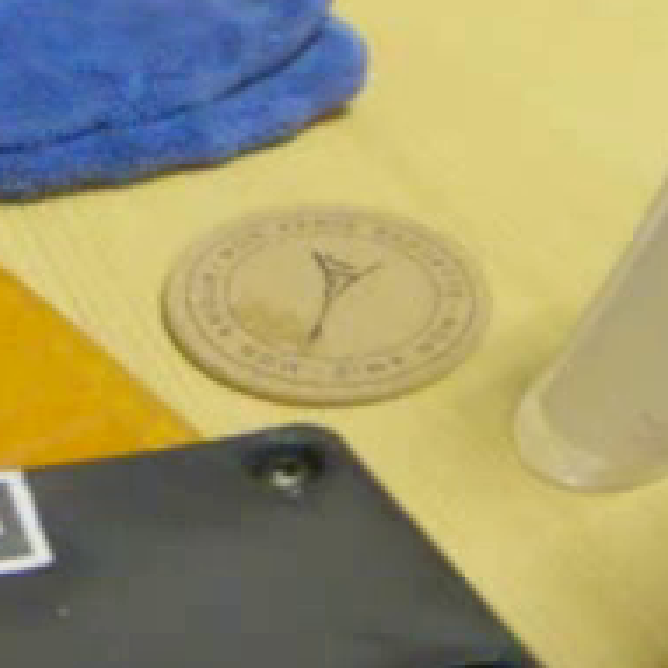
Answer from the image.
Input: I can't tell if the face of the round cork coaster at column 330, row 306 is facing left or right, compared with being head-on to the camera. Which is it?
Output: right
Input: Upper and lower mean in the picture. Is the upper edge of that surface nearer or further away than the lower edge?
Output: further away
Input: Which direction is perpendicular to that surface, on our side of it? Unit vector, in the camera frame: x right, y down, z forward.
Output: (0.24, -0.65, -0.72)
